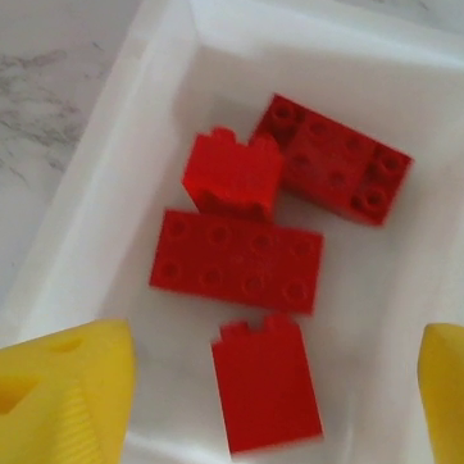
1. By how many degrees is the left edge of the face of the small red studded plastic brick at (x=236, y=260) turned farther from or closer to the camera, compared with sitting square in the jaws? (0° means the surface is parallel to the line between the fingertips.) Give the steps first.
Normal (right, down, forward): [-0.11, -0.16, -0.98]
Line between the fingertips: [1.00, 0.01, -0.10]
Result: 1° farther.
